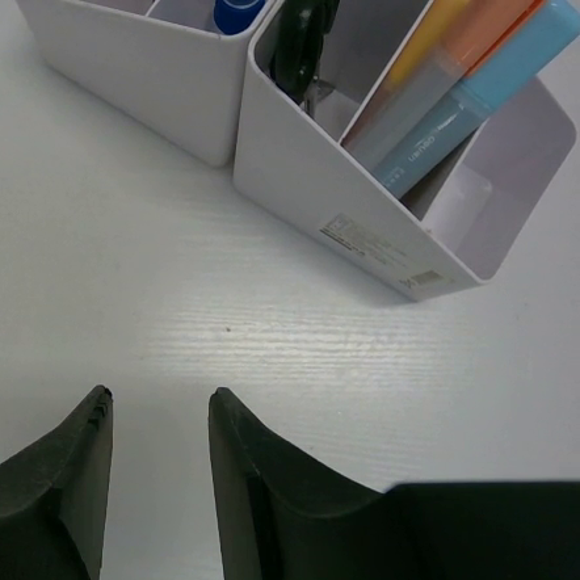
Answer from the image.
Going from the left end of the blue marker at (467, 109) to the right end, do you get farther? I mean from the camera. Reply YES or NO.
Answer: NO
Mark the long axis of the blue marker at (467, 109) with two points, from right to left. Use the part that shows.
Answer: (576, 10) and (384, 185)
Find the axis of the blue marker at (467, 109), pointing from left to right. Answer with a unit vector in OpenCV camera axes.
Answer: (0.64, -0.57, -0.52)
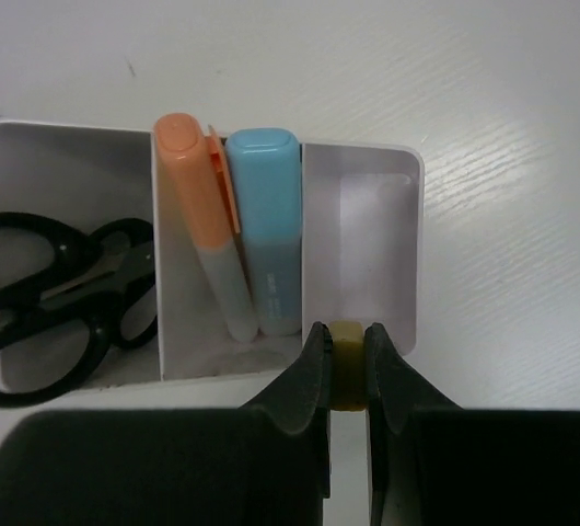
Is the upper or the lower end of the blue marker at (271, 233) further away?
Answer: The lower end
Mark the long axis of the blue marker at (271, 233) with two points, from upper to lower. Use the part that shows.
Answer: (262, 128) and (280, 335)
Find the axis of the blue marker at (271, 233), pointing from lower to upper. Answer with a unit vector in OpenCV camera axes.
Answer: (-0.03, -0.64, -0.77)
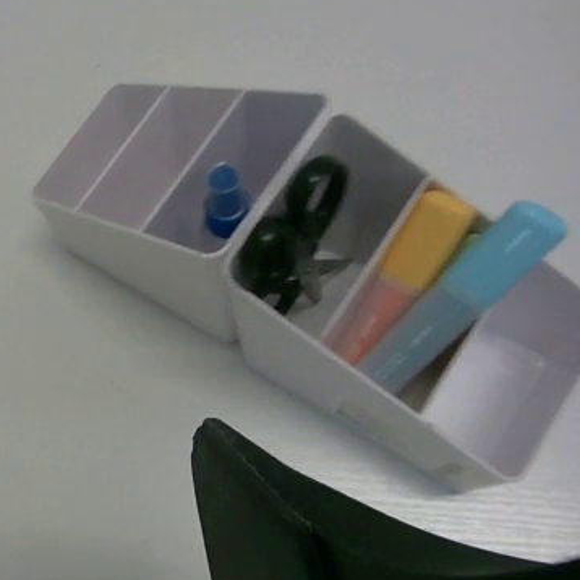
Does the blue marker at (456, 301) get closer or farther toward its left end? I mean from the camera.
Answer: Farther
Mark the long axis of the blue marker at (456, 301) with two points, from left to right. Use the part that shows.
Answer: (373, 380) and (550, 210)
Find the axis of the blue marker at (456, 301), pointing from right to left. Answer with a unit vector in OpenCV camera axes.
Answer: (-0.54, 0.72, 0.44)
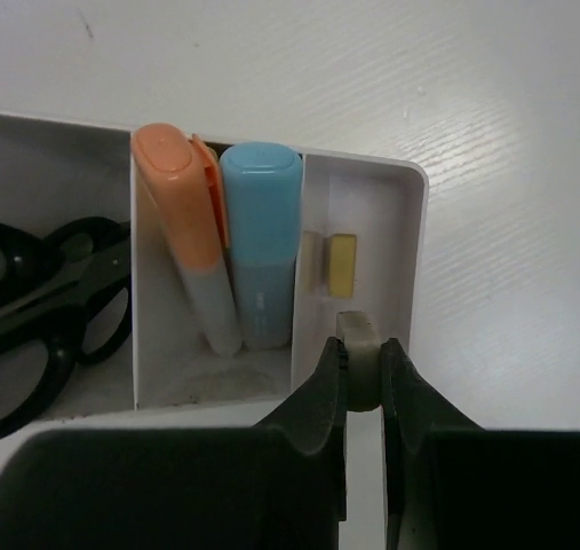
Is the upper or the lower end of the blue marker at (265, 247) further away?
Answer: The lower end
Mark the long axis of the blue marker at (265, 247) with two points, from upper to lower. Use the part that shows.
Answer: (263, 143) and (267, 348)
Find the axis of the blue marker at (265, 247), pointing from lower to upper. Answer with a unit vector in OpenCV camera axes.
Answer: (0.03, -0.57, -0.82)
